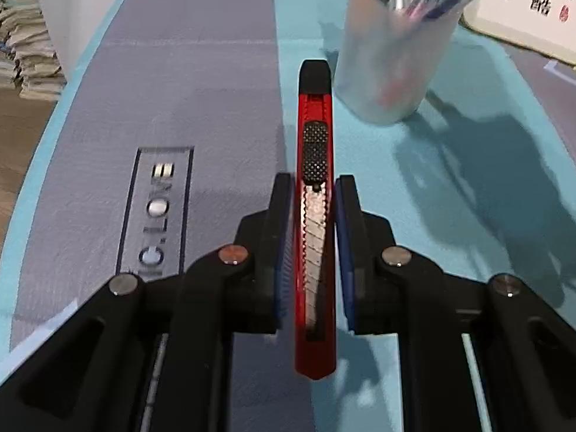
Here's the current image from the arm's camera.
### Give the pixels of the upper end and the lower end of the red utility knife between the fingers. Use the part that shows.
(314,60) and (316,379)

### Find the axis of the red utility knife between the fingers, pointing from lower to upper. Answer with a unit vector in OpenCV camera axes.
[0.03, -0.94, 0.33]

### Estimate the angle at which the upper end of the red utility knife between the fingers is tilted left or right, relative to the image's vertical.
0°

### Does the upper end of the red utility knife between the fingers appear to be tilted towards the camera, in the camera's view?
nope

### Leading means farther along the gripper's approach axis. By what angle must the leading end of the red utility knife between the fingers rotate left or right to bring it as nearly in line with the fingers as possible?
0°

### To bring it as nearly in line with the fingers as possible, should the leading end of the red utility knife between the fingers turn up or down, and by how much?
turn it 36° down

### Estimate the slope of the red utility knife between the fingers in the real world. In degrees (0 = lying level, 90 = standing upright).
7°

